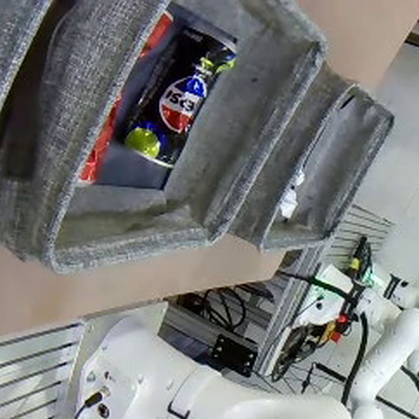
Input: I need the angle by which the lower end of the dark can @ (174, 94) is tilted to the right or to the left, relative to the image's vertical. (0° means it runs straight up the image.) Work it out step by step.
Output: Ends: lower (141, 155); upper (210, 34)
Result: 30° left
